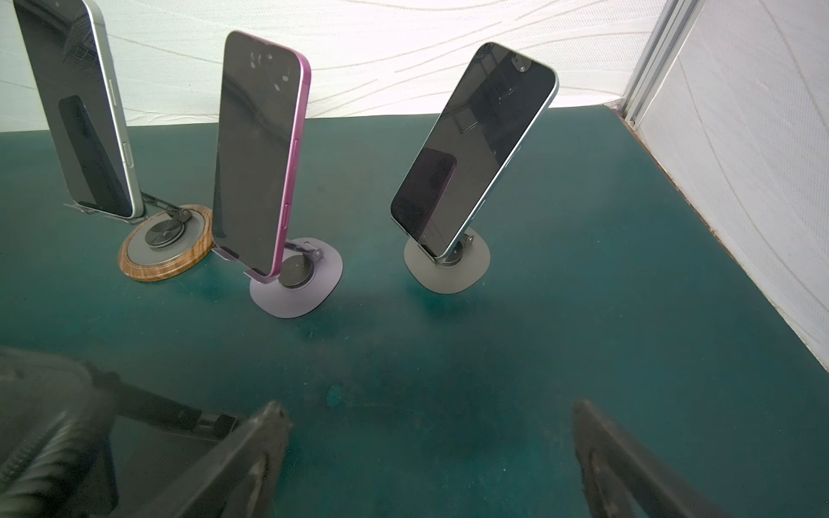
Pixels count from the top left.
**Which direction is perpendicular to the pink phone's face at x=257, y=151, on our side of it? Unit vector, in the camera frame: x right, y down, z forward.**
(-0.42, 0.23, -0.88)

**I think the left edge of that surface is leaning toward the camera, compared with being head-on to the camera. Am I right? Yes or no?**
no

